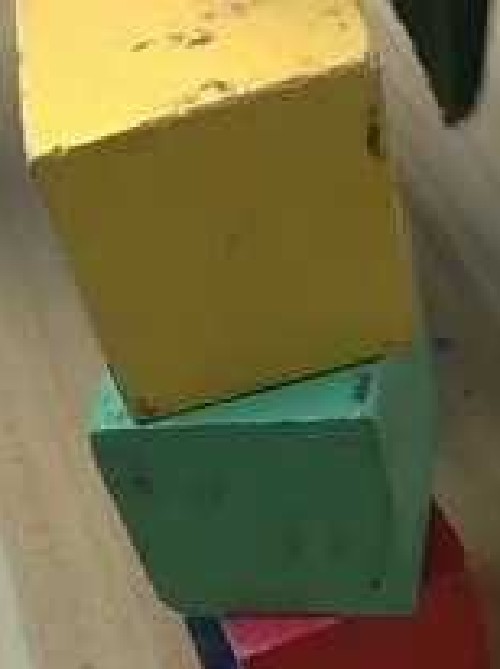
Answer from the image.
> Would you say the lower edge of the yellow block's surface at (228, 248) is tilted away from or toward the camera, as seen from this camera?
away
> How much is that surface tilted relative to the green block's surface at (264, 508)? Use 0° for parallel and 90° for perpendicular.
15°
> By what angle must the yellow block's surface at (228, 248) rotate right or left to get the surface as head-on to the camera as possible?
turn it 9° left
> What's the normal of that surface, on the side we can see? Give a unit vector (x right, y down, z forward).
x=0.14, y=0.57, z=-0.81
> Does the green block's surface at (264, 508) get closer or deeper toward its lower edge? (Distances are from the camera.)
deeper
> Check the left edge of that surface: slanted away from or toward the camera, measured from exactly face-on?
away
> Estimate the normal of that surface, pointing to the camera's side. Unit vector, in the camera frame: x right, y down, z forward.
x=-0.12, y=0.63, z=-0.77
